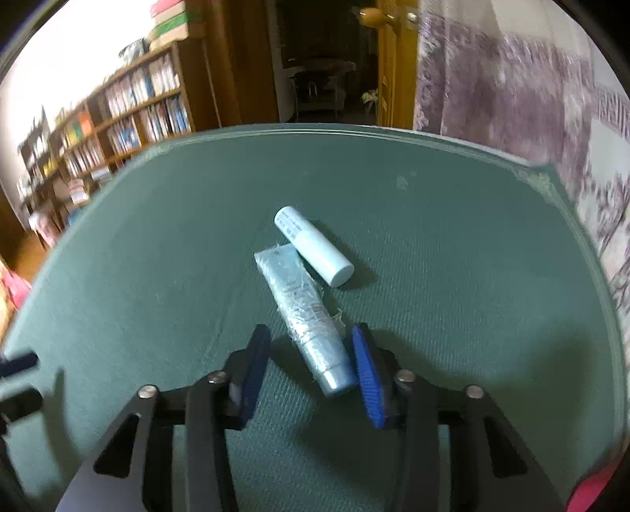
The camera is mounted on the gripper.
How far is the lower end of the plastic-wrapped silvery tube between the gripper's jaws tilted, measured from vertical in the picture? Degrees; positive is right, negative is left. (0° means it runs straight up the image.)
26
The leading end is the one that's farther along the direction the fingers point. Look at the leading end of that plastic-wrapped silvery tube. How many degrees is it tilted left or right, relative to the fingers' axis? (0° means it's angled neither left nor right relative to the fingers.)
26° left
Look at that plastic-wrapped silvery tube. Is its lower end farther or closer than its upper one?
Closer
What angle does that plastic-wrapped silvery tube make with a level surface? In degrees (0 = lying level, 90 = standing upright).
5°
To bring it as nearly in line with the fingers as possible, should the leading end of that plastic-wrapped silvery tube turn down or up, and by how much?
Turn it 30° down
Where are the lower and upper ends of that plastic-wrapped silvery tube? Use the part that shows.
[343, 390] and [271, 245]
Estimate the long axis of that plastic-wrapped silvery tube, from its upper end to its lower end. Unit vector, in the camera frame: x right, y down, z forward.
x=0.40, y=0.62, z=-0.67
